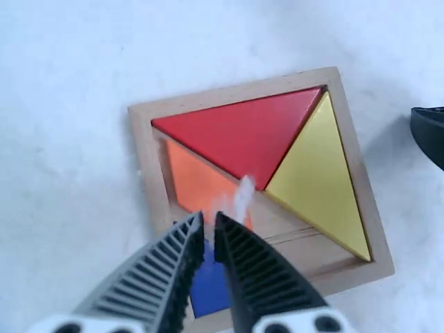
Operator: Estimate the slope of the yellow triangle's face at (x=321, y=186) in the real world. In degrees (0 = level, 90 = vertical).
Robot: 2°
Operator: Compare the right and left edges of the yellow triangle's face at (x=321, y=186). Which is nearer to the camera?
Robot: left
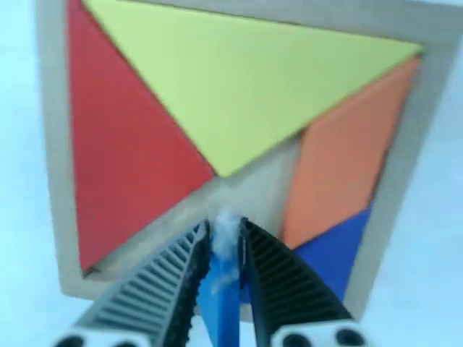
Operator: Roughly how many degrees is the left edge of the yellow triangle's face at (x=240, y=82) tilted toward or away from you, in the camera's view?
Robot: away by 4°
